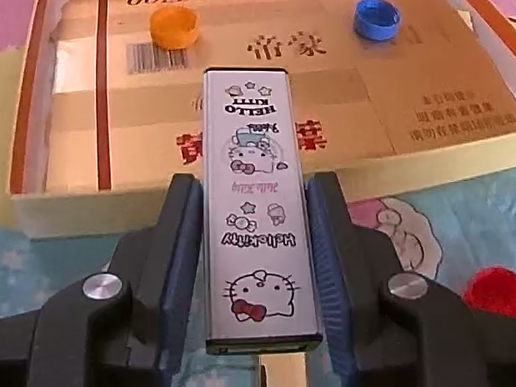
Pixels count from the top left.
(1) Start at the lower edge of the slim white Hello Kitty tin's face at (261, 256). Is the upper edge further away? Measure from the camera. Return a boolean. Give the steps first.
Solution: Normal (right, down, forward): (0.07, -0.36, -0.93)
Result: true
